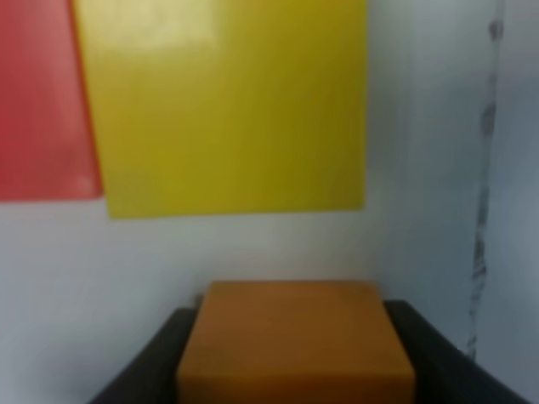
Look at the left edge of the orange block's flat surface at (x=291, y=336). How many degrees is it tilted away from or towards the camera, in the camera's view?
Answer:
Towards by 4 degrees.
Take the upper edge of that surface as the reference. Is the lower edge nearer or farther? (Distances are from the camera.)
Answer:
Nearer.
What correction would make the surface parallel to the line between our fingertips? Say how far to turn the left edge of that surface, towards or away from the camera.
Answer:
0 degrees.
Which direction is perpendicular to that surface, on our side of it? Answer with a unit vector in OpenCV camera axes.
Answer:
x=0.02, y=-0.93, z=-0.36
